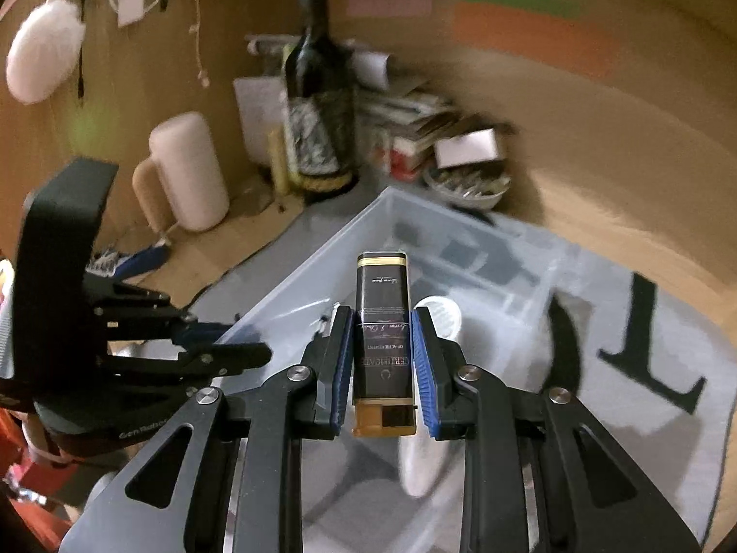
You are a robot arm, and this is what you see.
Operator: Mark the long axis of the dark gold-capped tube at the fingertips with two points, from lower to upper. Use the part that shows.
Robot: (387, 436) and (380, 251)
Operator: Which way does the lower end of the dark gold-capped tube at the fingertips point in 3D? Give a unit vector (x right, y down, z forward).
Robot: (0.01, 0.88, -0.47)
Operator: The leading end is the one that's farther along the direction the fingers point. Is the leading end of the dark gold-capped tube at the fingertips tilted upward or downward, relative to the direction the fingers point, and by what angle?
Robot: upward by 41 degrees
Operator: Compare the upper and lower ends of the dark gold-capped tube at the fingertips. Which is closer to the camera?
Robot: the lower end
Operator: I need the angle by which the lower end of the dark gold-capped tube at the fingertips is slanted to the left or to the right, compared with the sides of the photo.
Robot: to the right by 2 degrees
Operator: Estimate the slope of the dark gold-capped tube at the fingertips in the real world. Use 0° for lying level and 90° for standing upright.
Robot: 12 degrees
